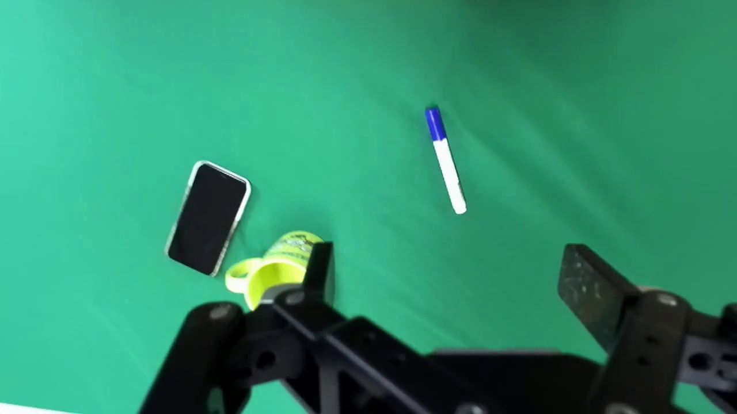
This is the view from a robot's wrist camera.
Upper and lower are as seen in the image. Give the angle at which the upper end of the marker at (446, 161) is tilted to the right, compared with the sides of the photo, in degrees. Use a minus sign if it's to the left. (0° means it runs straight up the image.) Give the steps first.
Ends: upper (431, 107); lower (461, 213)
Result: -16

